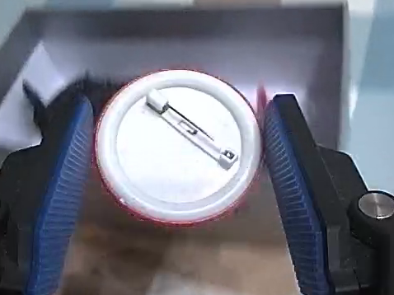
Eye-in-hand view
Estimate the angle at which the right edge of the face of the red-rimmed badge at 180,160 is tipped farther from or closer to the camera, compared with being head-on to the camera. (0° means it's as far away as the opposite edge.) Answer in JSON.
{"direction": "closer", "degrees": 3}

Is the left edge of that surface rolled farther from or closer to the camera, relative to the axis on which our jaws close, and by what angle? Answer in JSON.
{"direction": "farther", "degrees": 3}

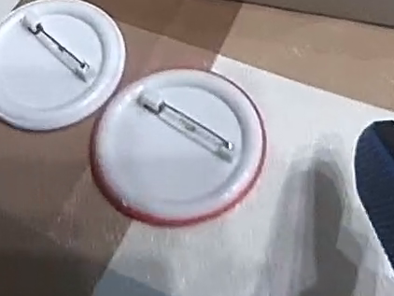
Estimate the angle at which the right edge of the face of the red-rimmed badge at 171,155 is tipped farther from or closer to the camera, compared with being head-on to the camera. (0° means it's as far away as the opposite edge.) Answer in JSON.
{"direction": "closer", "degrees": 4}

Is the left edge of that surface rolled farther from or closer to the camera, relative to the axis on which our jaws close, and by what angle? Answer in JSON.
{"direction": "farther", "degrees": 5}

